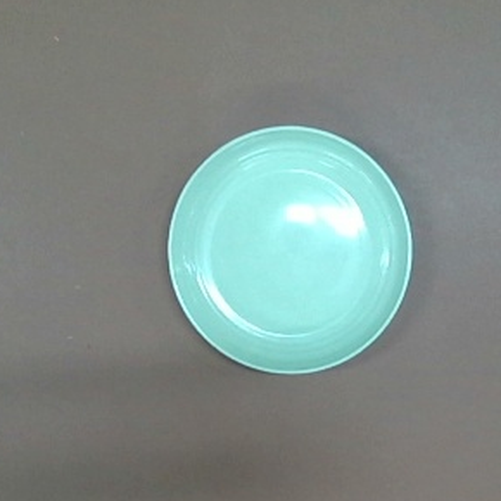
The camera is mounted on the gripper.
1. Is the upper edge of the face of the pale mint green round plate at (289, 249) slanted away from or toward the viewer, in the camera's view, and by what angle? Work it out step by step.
Normal (right, down, forward): x=-0.12, y=-0.02, z=-0.99
Result: 1 degree away from the viewer
